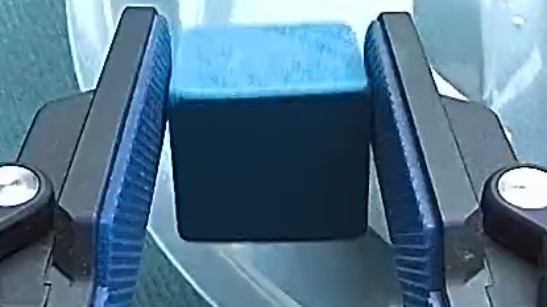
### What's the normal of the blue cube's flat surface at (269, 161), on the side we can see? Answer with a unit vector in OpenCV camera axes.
[-0.01, 0.56, -0.83]

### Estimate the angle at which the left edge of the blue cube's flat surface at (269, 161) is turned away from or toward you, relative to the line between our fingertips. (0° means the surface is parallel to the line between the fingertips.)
Away by 2 deg

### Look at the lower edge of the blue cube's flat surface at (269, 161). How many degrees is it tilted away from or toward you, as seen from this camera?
Away by 34 deg

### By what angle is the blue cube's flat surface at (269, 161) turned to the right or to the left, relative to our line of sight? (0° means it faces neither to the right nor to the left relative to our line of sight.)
Left by 1 deg

